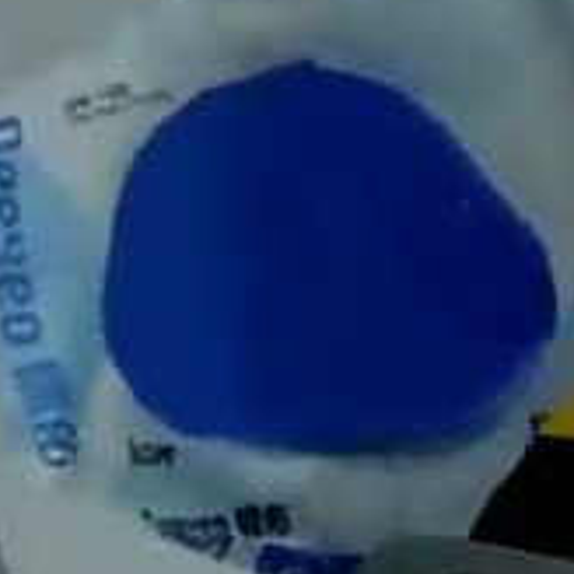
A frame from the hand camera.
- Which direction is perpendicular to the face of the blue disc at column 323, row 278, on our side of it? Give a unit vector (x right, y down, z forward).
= x=-0.53, y=0.05, z=-0.84
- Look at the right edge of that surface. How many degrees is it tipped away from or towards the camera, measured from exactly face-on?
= 29 degrees towards
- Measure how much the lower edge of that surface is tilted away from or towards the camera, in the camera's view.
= 3 degrees away
